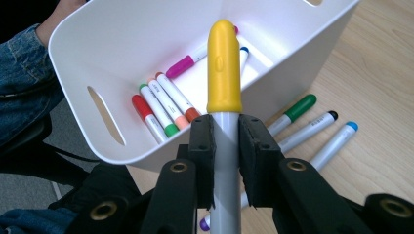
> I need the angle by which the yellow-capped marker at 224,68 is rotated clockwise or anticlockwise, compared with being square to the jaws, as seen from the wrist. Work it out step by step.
Ends: upper 223,19; lower 225,112
Axis, lower to upper (right, down, forward): (0.00, -0.99, 0.15)
Fingers: (-0.01, -0.31, 0.95)
Result: 0 degrees
